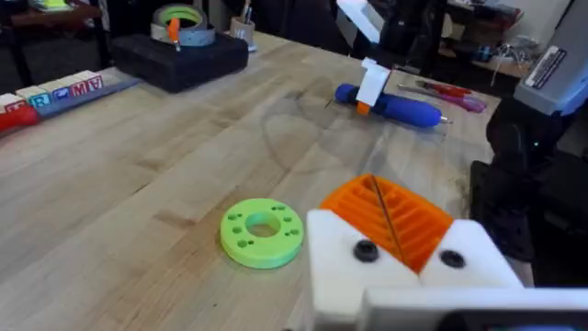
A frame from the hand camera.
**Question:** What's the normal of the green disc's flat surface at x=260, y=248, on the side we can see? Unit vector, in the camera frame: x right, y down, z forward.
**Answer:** x=0.14, y=-0.80, z=-0.58

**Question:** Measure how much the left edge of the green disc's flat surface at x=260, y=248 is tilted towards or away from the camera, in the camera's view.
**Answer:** Towards the camera by 5 degrees

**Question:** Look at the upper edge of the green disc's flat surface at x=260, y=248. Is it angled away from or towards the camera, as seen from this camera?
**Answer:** Away from the camera

